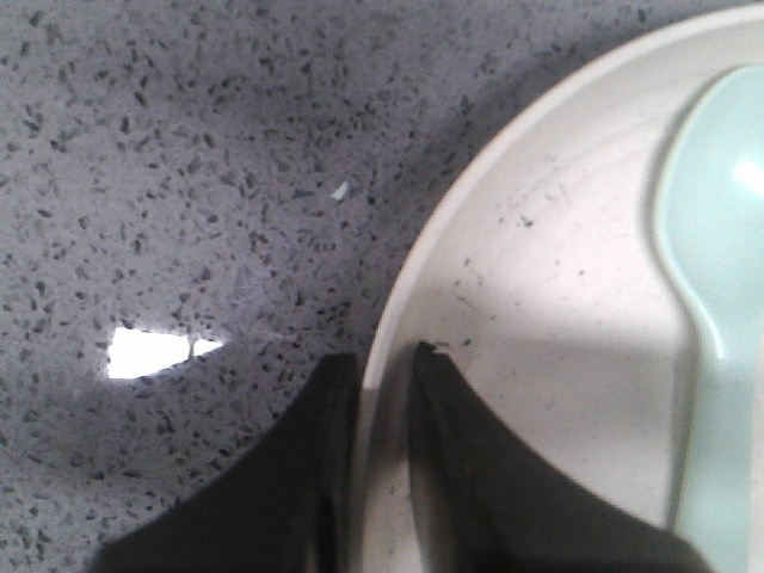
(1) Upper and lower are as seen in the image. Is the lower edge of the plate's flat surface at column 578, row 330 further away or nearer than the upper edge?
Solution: further away
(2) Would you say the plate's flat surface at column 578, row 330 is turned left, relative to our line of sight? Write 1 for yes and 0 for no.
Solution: 0
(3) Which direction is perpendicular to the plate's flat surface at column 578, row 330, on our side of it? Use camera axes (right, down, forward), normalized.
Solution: x=0.14, y=0.15, z=-0.98
